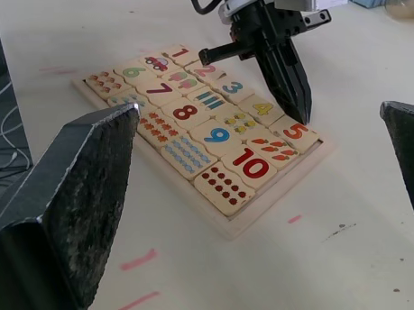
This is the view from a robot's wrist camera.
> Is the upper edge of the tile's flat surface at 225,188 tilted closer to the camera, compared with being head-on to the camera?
no
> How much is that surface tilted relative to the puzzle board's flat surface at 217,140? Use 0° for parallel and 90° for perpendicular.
3 degrees
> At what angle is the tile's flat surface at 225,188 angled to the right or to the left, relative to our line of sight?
to the right by 6 degrees
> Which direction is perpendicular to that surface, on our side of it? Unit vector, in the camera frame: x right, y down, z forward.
(0.05, -0.63, -0.77)
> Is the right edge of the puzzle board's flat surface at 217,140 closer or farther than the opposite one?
farther
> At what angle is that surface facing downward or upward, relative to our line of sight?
upward by 45 degrees
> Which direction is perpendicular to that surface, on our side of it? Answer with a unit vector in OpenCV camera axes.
(0.08, -0.67, -0.74)
